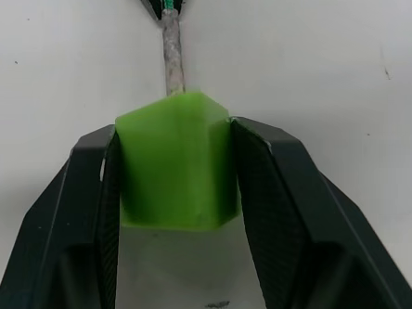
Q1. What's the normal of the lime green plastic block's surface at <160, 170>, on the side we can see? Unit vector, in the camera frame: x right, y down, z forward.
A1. x=-0.51, y=0.05, z=-0.86

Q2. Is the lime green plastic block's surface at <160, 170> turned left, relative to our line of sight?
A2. yes

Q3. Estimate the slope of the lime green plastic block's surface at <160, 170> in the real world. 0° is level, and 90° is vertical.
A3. 42 deg

